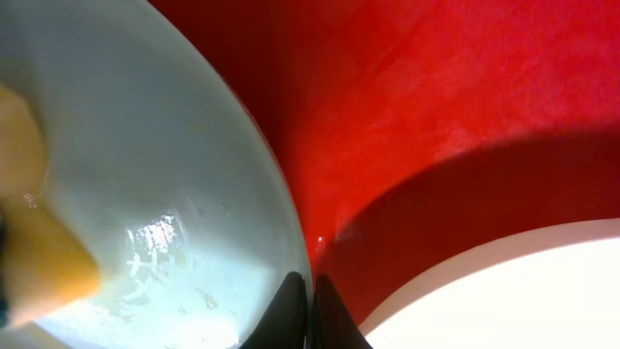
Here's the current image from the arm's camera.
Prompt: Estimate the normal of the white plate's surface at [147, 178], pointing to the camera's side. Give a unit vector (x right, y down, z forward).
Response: x=-0.11, y=0.34, z=-0.94

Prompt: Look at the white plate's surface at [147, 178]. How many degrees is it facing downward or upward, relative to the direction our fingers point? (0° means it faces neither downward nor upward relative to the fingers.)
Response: up by 5 degrees

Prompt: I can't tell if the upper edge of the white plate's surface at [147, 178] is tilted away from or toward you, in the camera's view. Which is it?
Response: toward

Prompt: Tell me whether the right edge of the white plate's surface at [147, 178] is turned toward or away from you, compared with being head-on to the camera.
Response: toward

